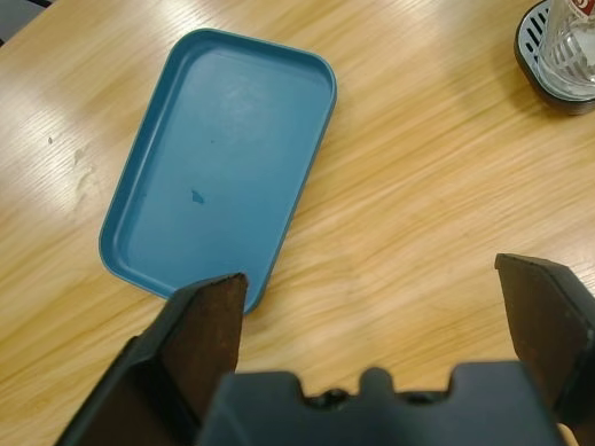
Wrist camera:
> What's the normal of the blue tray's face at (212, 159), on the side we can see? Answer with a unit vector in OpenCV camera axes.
x=-0.38, y=-0.24, z=-0.89
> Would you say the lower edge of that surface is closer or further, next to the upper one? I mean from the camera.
closer
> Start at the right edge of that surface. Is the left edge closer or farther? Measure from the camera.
farther
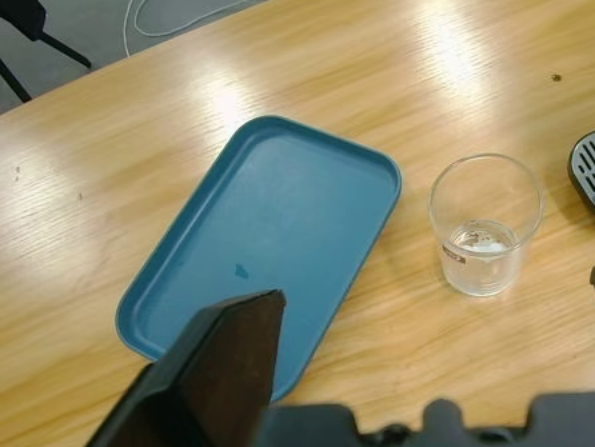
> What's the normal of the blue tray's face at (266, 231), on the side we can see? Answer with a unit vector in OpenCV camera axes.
x=-0.37, y=-0.48, z=-0.80
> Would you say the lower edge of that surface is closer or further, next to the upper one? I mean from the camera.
closer
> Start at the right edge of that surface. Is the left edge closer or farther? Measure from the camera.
farther
